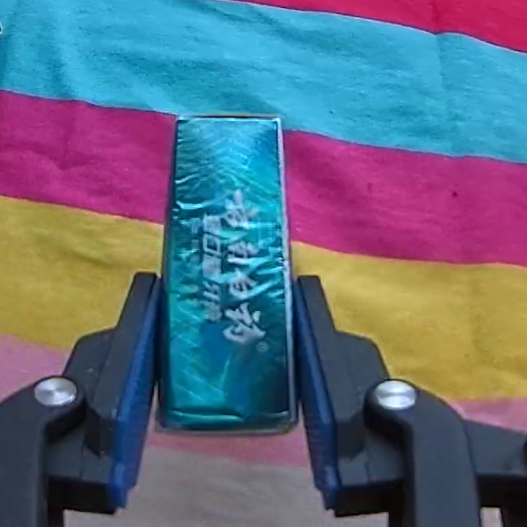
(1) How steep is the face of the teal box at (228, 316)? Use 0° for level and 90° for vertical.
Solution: 6°
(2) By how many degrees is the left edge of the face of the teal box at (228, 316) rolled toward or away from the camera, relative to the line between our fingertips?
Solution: 0°
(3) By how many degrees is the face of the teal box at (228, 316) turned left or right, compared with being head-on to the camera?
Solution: 0°
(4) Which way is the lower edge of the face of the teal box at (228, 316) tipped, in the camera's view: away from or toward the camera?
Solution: toward the camera
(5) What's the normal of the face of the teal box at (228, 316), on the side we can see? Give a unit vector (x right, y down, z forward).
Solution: x=0.06, y=-0.28, z=-0.96
